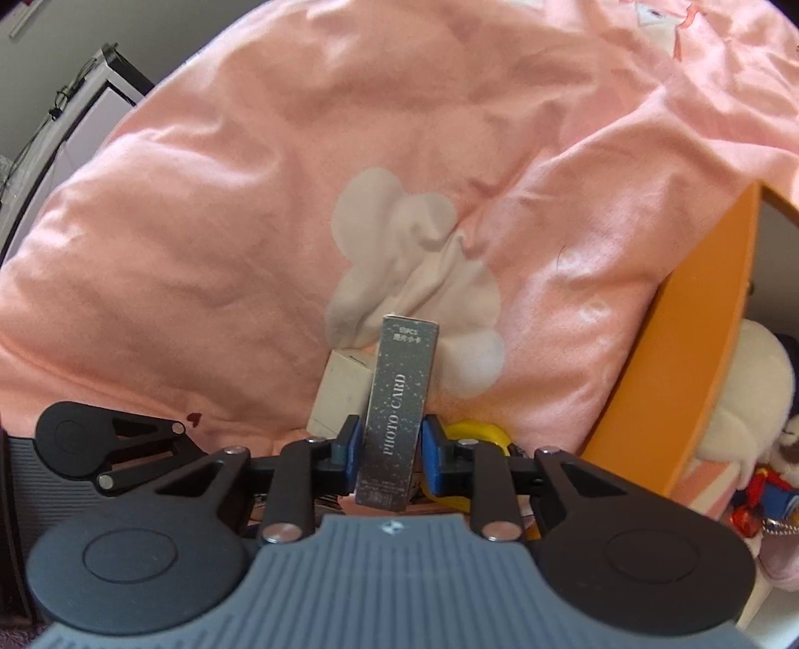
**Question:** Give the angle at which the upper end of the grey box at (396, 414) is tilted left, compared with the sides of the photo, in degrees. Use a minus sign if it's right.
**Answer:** -9

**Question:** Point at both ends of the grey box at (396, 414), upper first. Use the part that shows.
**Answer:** (411, 318) and (381, 509)

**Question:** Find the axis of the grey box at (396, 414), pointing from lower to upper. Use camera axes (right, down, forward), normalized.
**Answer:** [0.15, -0.95, 0.28]

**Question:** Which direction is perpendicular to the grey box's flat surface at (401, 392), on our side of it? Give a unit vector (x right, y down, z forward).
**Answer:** [-0.05, -0.30, -0.95]

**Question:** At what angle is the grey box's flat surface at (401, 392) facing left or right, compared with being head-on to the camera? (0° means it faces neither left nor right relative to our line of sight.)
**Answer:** 3° left.

